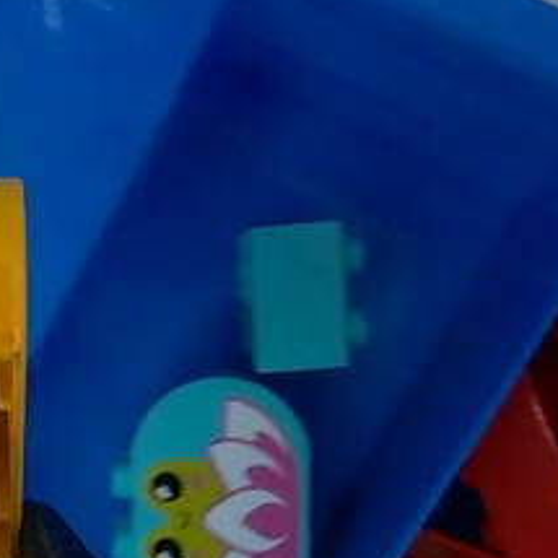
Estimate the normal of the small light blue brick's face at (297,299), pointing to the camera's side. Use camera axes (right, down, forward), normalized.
x=0.13, y=0.00, z=-0.99
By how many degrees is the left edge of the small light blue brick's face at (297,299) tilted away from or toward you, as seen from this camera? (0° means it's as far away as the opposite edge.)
Toward by 8 degrees.
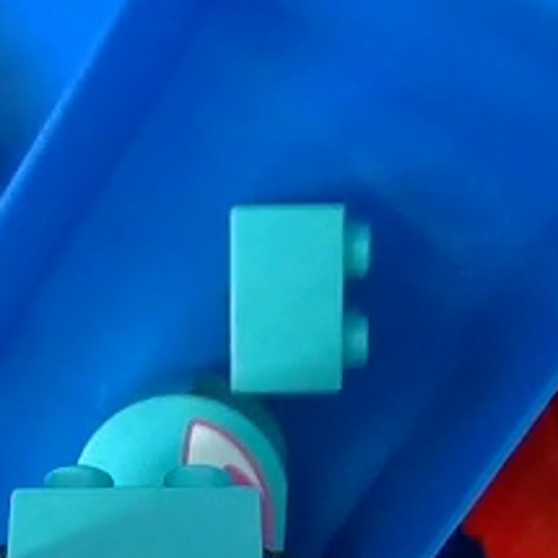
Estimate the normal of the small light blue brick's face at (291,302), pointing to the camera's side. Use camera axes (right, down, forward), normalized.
x=0.04, y=0.04, z=-1.00
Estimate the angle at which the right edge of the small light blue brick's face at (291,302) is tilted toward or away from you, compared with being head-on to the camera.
Away by 3 degrees.
